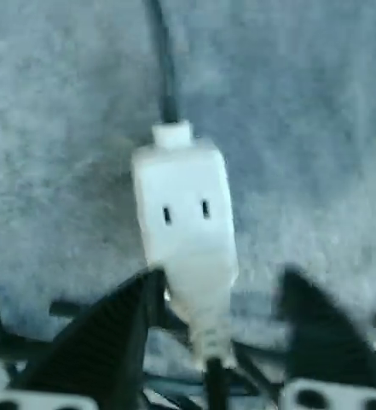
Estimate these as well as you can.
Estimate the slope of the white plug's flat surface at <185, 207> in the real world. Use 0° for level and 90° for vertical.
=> 6°
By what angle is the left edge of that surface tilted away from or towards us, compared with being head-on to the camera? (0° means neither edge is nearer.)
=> 4° towards us
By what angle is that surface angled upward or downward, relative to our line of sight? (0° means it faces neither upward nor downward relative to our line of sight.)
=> 14° downward
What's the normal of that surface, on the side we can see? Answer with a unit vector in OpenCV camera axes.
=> (0.07, 0.23, -0.97)
